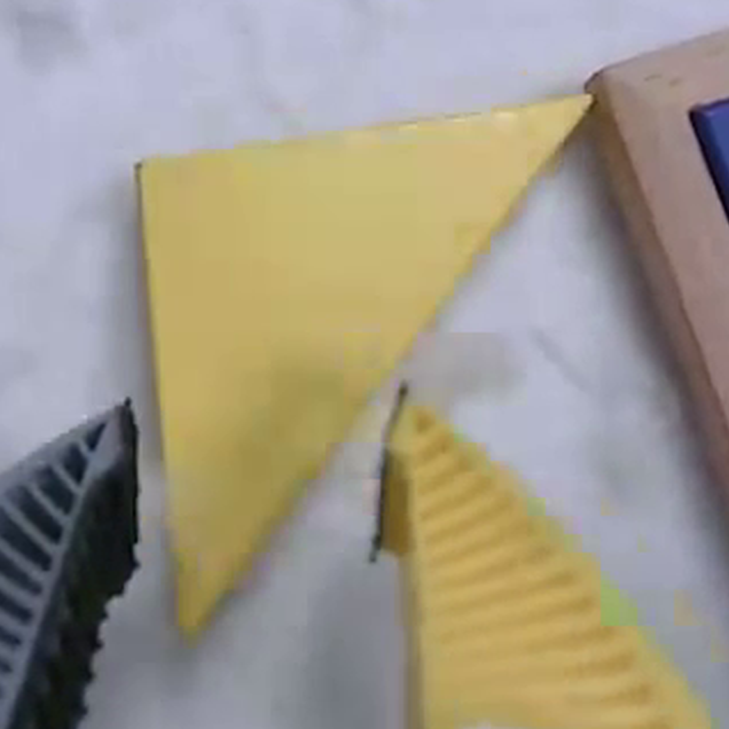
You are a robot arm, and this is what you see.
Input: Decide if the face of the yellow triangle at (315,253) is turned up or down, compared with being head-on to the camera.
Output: Up
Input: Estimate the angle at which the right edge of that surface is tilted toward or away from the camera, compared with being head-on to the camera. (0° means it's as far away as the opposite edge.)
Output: 2° away
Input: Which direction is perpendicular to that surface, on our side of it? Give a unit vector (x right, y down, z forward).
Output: (0.09, -0.14, -0.99)
